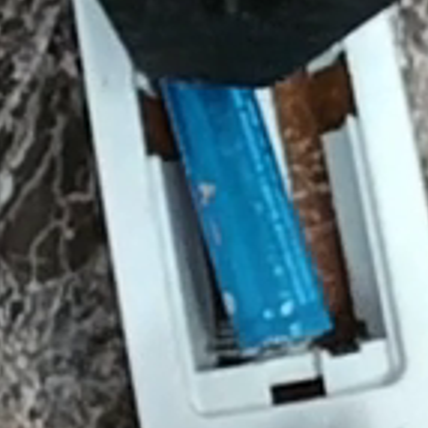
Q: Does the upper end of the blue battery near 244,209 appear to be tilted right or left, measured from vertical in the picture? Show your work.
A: Ends: upper 202,70; lower 287,349
Result: Left
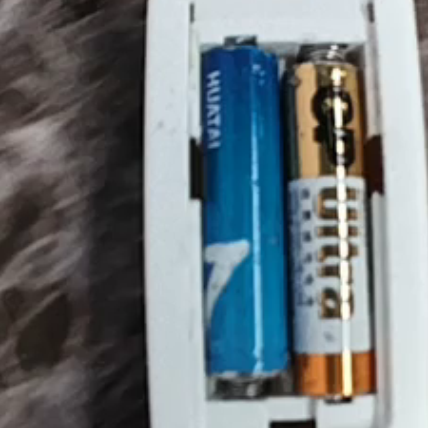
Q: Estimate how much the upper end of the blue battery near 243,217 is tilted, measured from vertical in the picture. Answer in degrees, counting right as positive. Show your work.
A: Ends: upper 241,42; lower 248,393
Result: -1
